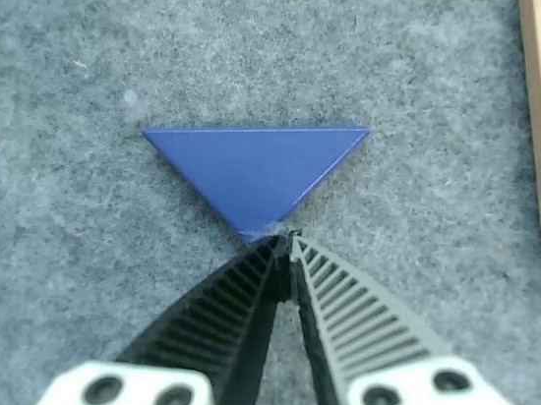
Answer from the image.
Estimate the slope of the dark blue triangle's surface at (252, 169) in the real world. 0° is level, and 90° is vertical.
1°.
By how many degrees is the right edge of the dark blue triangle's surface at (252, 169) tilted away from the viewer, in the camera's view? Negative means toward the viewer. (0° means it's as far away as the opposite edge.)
-9
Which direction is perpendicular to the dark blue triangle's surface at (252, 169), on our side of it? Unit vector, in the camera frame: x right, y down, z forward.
x=-0.11, y=0.03, z=-0.99
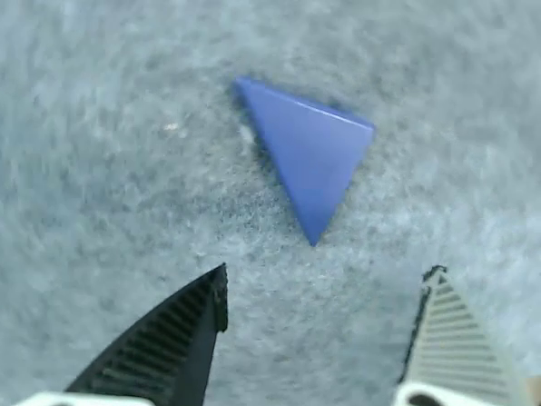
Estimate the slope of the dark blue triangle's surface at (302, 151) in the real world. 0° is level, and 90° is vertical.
3°.
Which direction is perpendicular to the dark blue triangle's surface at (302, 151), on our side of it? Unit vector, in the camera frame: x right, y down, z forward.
x=0.03, y=0.35, z=-0.94
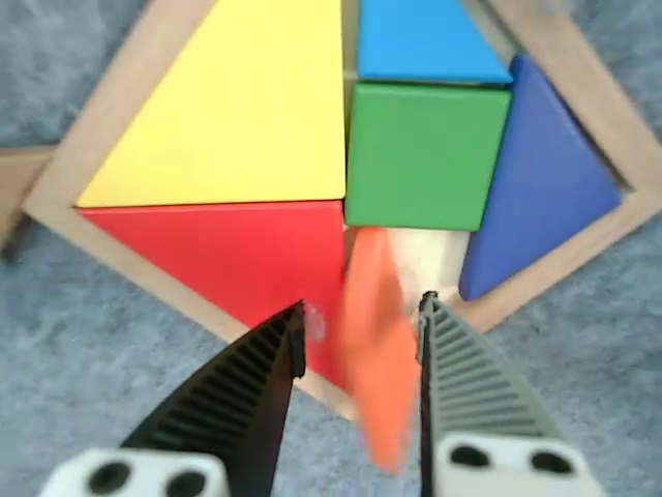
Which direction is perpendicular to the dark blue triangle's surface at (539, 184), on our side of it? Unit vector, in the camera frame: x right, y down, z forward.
x=0.03, y=0.51, z=-0.86
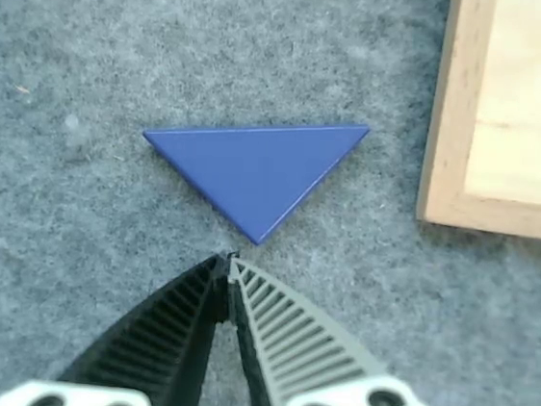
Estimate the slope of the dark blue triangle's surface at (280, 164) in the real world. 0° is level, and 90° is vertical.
8°.
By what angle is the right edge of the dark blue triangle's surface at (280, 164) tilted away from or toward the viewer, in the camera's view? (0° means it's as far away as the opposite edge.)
Away by 8°.
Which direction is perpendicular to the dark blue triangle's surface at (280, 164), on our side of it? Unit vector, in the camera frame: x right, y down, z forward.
x=0.11, y=-0.13, z=-0.99
